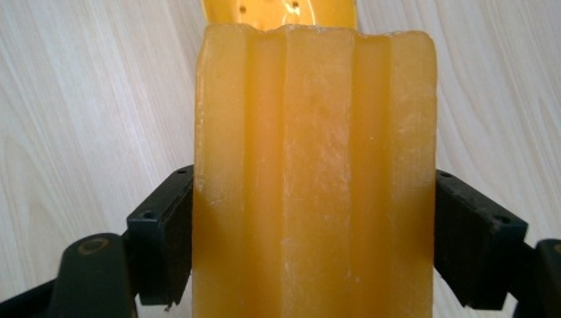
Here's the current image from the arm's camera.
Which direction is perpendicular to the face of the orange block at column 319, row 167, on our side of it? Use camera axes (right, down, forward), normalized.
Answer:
x=0.01, y=-0.01, z=-1.00
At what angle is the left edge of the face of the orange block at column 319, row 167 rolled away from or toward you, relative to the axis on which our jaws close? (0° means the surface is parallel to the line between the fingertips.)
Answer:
0 degrees
